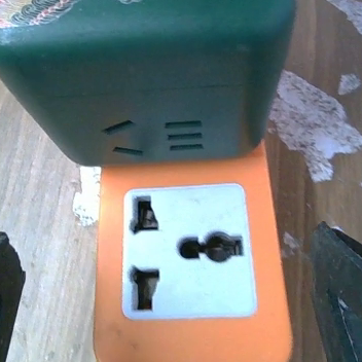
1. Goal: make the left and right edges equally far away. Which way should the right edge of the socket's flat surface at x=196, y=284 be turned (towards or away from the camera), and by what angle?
Turn it 2 degrees away from the camera.
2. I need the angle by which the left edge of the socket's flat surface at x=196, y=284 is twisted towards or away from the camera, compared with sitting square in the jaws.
6 degrees away.
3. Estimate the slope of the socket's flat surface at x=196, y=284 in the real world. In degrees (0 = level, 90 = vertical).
1 degree.
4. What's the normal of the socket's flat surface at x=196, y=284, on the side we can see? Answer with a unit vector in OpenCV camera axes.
[-0.07, -0.28, -0.96]
